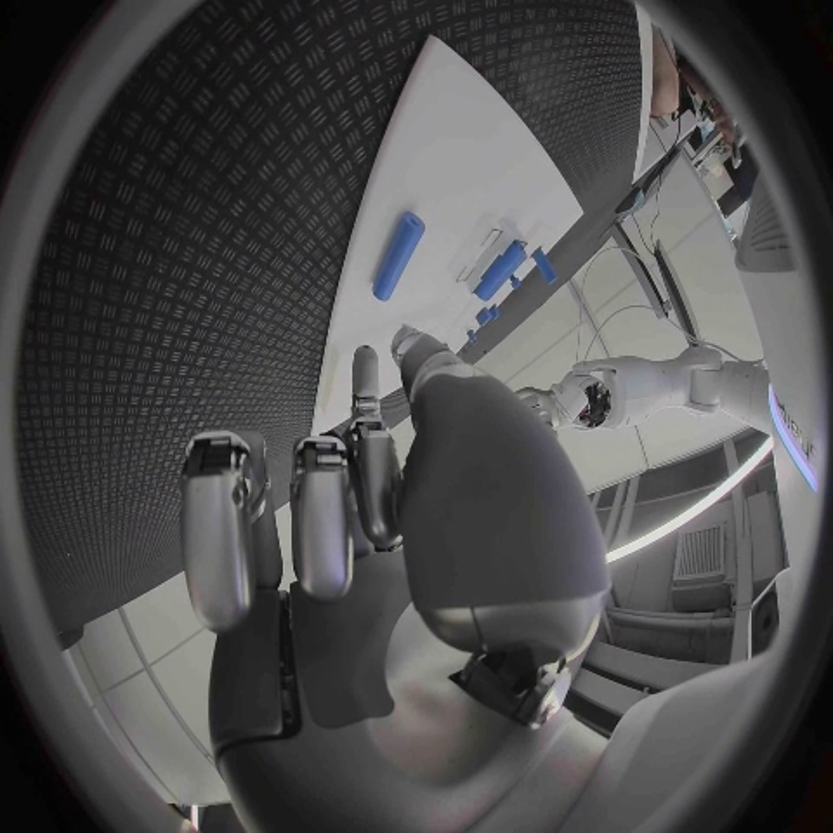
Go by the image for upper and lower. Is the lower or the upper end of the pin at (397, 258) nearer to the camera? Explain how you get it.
Ends: upper (417, 217); lower (378, 298)
Axis, lower to upper (right, down, forward): [0.49, -0.40, -0.77]
Result: Upper.
